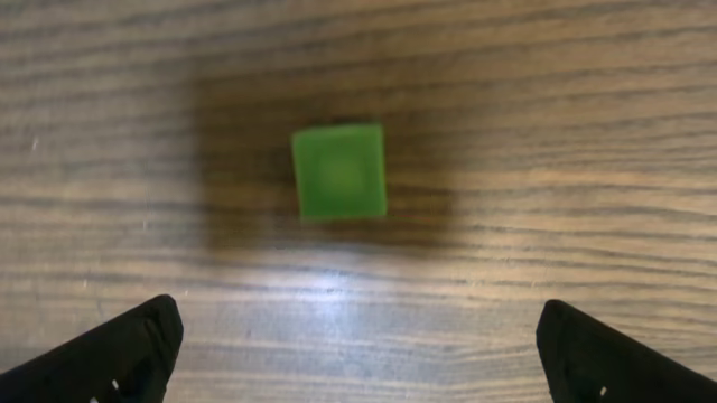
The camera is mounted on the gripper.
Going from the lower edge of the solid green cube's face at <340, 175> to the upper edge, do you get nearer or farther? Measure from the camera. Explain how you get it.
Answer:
Normal (right, down, forward): (-0.03, 0.25, -0.97)
Result: Nearer
